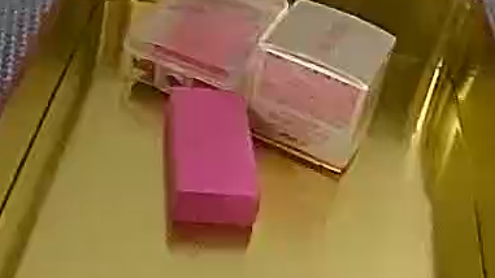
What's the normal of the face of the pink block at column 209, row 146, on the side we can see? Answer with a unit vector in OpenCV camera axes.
[0.16, -0.73, -0.67]

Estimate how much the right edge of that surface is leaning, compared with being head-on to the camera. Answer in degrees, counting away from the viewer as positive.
11

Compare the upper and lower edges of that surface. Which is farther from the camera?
Upper

